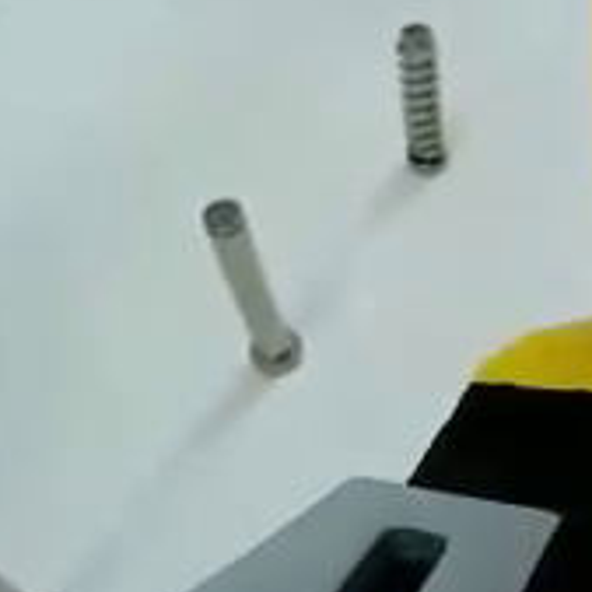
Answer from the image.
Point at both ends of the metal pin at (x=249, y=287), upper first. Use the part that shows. (x=218, y=200) and (x=285, y=372)
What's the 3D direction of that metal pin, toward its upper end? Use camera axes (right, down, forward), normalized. x=-0.21, y=-0.65, z=-0.73
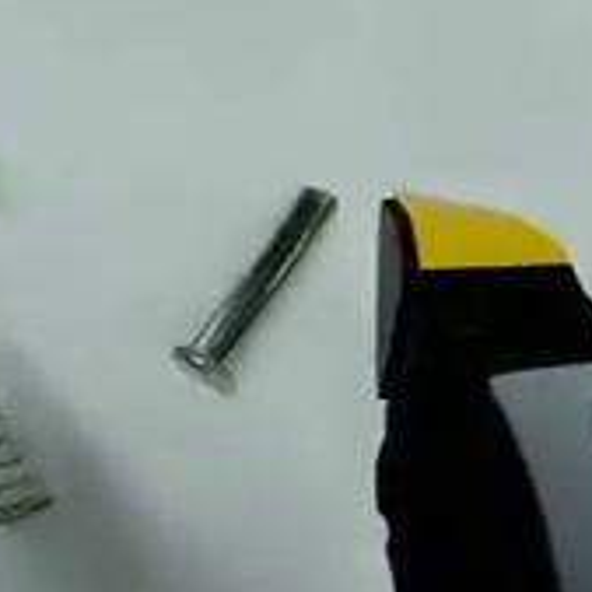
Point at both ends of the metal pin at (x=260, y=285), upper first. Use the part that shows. (x=324, y=192) and (x=191, y=373)
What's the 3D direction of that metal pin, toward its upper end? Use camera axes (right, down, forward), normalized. x=0.53, y=-0.81, z=0.24
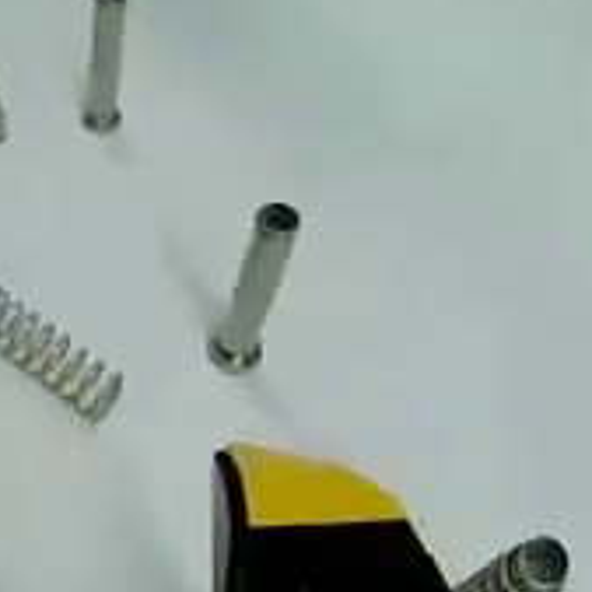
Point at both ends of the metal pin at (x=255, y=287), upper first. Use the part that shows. (x=284, y=204) and (x=225, y=370)
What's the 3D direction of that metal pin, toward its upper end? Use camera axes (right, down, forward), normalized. x=0.26, y=-0.63, z=-0.73
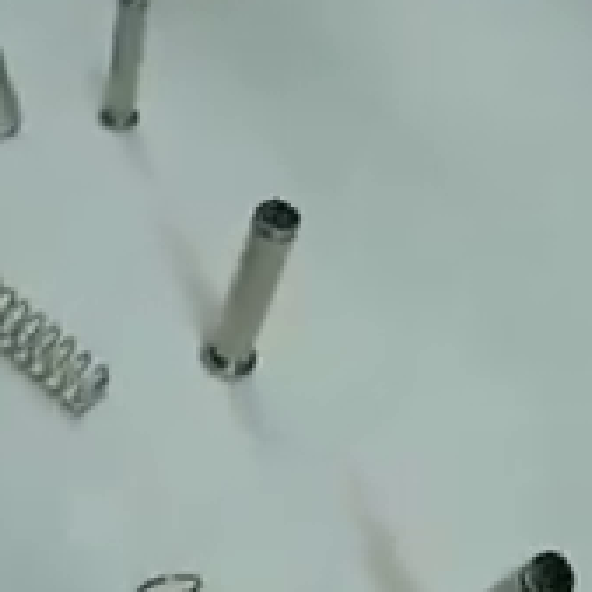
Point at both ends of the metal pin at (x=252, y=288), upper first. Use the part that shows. (x=281, y=201) and (x=221, y=376)
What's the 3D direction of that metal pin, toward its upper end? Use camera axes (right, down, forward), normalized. x=0.28, y=-0.66, z=-0.70
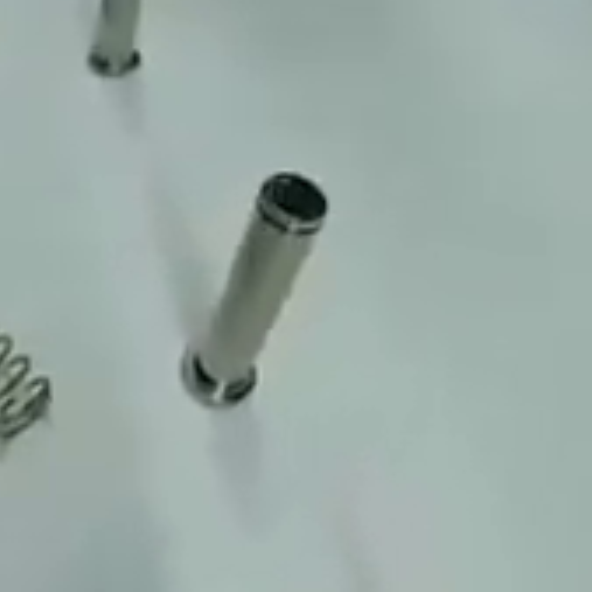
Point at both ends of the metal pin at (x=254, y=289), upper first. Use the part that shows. (x=301, y=176) and (x=205, y=403)
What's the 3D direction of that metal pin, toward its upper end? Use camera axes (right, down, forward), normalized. x=0.31, y=-0.61, z=-0.73
